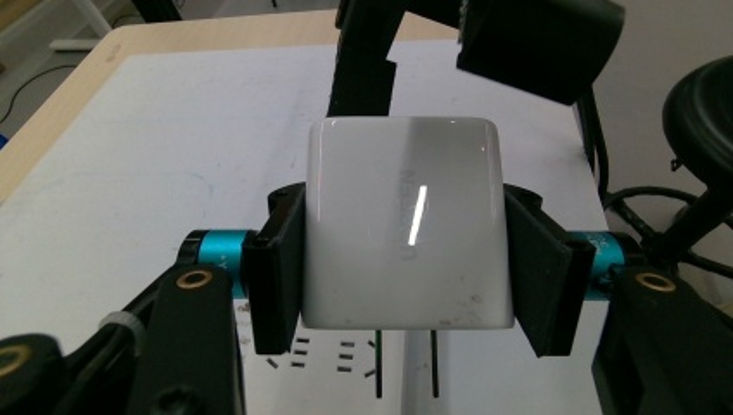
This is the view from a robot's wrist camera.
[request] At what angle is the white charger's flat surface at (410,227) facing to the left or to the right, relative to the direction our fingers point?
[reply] 1 deg left
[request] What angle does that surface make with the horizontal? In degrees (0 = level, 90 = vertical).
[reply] 25 deg
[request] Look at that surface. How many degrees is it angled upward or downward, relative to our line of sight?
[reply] 9 deg up
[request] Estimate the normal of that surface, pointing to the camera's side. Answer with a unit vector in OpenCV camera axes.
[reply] x=-0.01, y=-0.20, z=-0.98
